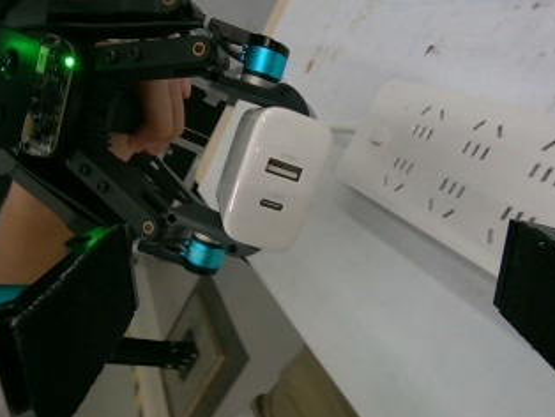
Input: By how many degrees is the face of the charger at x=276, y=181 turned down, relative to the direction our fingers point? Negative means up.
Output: -3
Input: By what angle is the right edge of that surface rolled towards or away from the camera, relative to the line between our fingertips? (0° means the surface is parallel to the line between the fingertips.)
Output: away from the camera by 7°
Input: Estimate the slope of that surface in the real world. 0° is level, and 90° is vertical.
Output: 69°
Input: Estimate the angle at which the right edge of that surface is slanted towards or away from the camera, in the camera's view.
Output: away from the camera by 8°
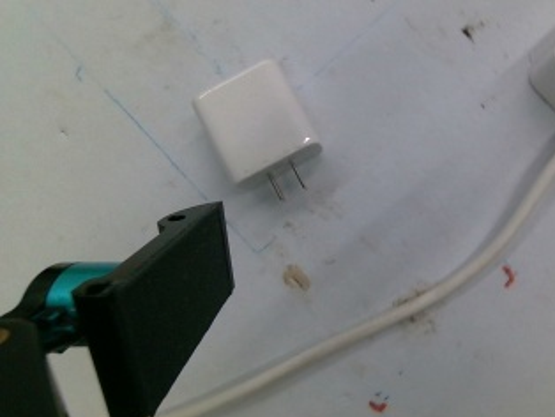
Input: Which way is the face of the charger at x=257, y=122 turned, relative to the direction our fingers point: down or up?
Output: up
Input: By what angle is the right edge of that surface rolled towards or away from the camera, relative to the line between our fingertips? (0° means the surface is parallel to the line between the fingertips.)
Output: 0°
